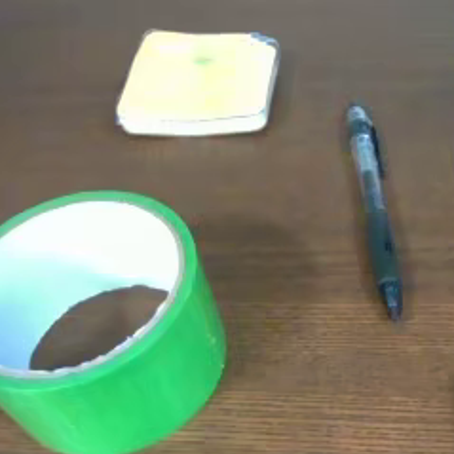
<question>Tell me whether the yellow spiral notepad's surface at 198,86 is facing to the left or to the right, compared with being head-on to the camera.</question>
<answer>left</answer>
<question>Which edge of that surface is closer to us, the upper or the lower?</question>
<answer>lower</answer>
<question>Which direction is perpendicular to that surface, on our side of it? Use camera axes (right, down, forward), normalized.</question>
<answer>[-0.20, -0.69, -0.70]</answer>
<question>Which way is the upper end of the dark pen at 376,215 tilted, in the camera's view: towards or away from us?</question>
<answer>away</answer>
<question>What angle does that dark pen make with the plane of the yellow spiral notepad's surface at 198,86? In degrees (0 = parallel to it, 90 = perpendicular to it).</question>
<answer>2°</answer>
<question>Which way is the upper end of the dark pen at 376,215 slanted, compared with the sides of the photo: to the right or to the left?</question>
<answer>left</answer>
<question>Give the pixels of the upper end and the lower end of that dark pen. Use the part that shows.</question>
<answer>357,103 and 394,320</answer>
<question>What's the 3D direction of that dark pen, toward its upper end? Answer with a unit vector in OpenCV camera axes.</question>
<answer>[0.04, -0.69, 0.72]</answer>
